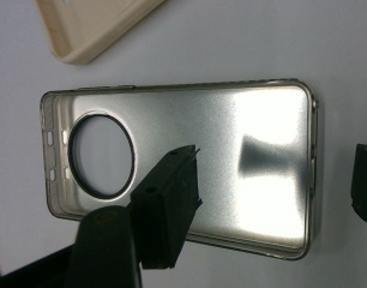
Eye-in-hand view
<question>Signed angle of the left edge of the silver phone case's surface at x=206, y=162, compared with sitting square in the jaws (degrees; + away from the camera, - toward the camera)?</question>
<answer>21</answer>
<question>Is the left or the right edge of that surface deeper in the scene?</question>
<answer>the left edge</answer>
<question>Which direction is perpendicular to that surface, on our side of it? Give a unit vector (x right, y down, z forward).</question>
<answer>(-0.59, 0.07, -0.80)</answer>
